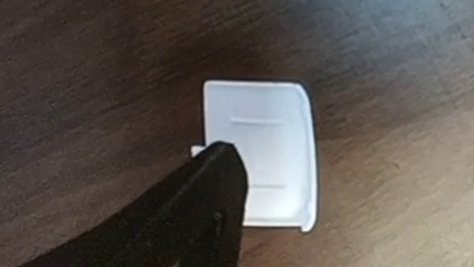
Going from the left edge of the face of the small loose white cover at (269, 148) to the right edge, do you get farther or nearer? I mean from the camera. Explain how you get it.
Normal (right, down, forward): (-0.23, 0.18, -0.96)
Result: nearer

